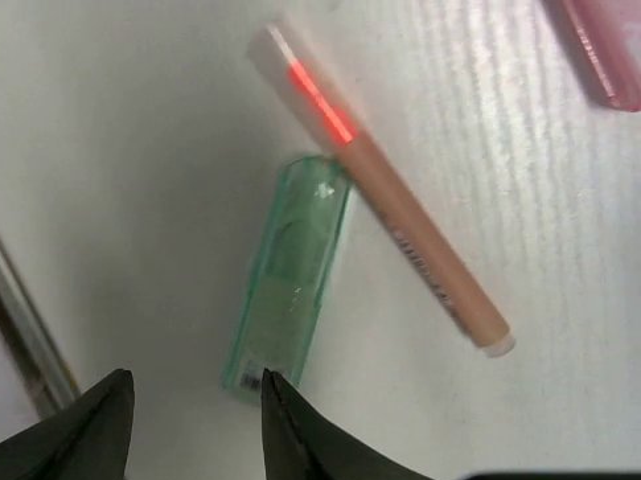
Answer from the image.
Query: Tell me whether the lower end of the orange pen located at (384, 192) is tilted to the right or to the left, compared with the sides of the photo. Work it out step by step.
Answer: Ends: lower (504, 353); upper (261, 31)
Result: Right
